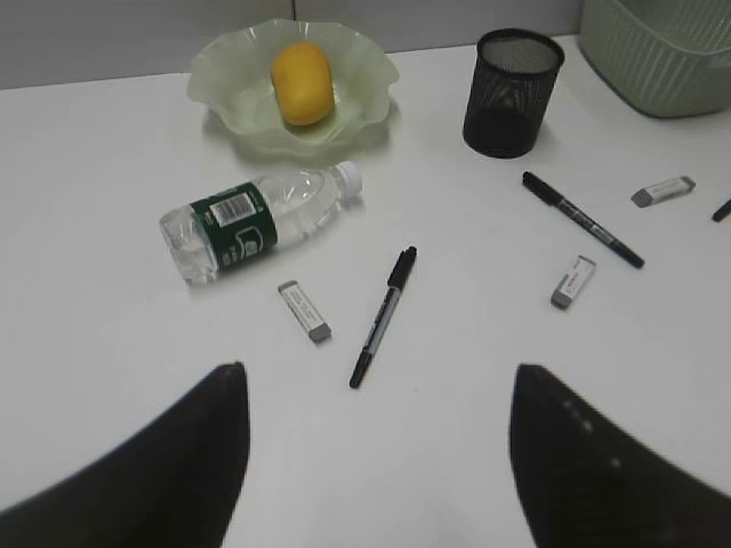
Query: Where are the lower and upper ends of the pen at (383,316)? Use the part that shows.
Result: (353,388) and (412,246)
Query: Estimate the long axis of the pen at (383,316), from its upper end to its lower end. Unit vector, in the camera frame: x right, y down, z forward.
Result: x=-0.35, y=0.74, z=-0.57
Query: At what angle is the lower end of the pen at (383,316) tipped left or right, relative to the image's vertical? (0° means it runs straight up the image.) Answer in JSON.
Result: {"direction": "left", "degrees": 23}
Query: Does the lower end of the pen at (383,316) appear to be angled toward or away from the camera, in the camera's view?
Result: toward
